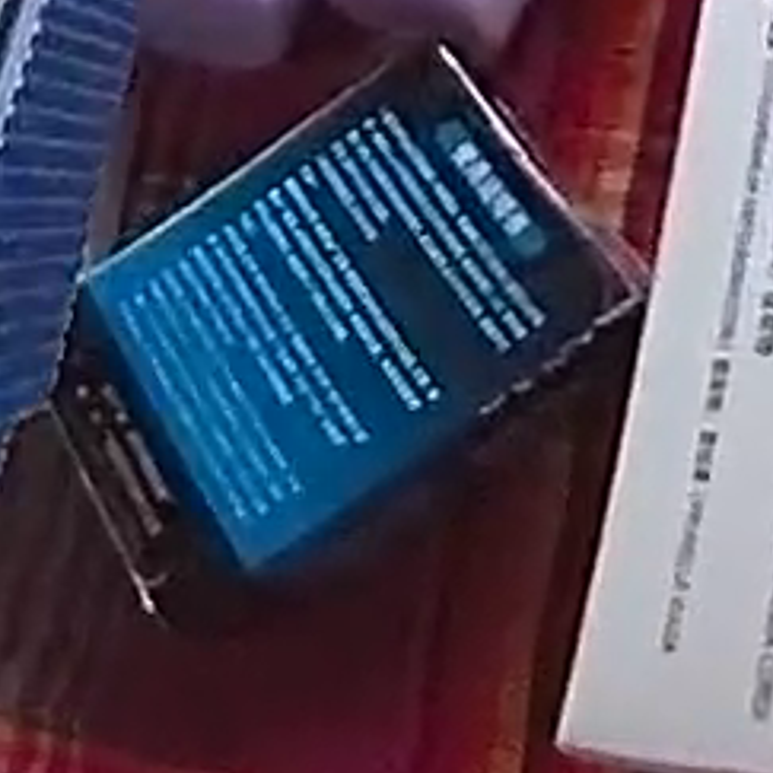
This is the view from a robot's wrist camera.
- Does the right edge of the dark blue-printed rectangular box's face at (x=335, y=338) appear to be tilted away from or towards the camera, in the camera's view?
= Towards the camera
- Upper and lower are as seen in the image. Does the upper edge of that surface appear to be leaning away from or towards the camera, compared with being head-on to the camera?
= Away from the camera
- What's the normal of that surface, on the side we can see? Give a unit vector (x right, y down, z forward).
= x=-0.42, y=-0.21, z=-0.88
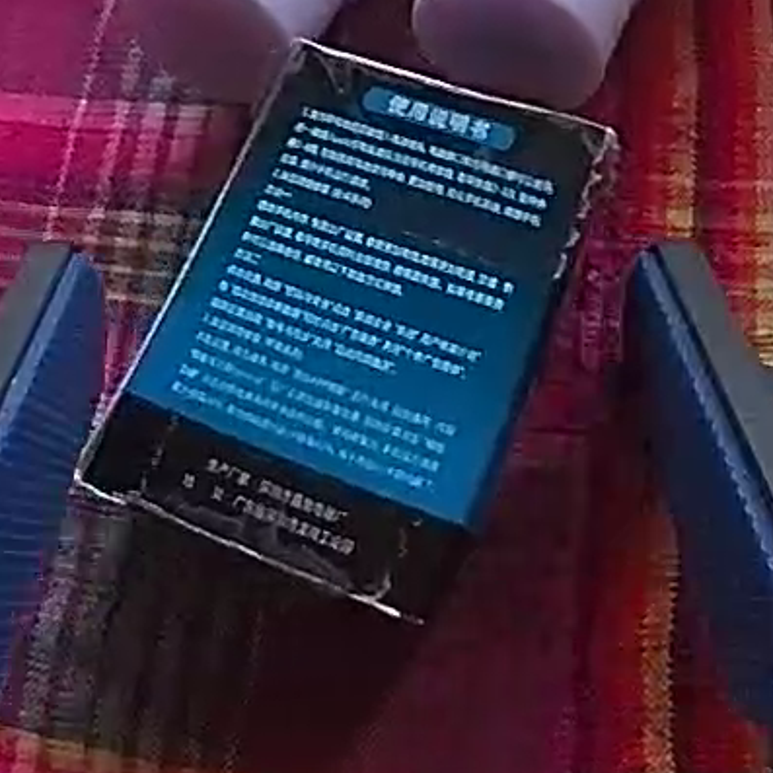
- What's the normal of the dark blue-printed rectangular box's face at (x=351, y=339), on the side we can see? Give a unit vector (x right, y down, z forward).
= x=-0.11, y=-0.25, z=-0.96
